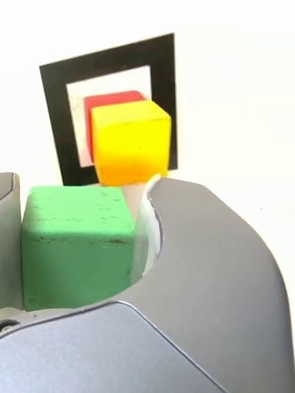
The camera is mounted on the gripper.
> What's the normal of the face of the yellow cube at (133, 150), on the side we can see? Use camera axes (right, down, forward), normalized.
x=0.25, y=0.47, z=-0.84
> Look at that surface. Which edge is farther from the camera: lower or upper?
Lower
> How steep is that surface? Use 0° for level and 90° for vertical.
1°
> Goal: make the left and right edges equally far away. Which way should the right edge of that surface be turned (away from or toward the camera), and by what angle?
Turn it 14° toward the camera
